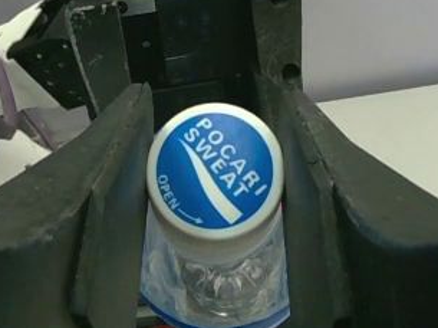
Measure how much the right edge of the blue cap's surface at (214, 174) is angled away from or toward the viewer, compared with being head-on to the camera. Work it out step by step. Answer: Normal (right, down, forward): (-0.04, -0.14, -0.99)
Result: Toward by 2°
